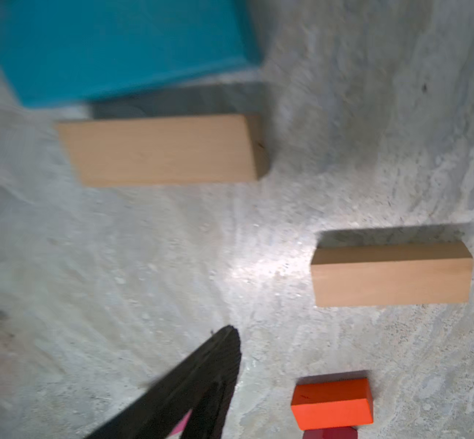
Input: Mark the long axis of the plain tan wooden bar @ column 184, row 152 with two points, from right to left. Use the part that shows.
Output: column 267, row 150 and column 64, row 155
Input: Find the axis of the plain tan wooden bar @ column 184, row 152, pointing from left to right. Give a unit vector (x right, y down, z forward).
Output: (0.88, -0.01, -0.47)
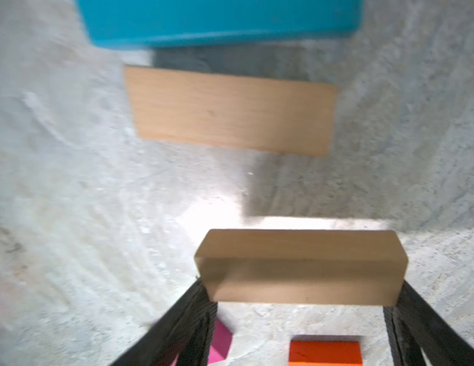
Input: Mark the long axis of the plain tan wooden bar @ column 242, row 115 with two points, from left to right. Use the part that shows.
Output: column 127, row 102 and column 332, row 125
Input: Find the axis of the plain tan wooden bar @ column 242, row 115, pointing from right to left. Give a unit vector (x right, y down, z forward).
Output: (-0.94, -0.11, 0.31)
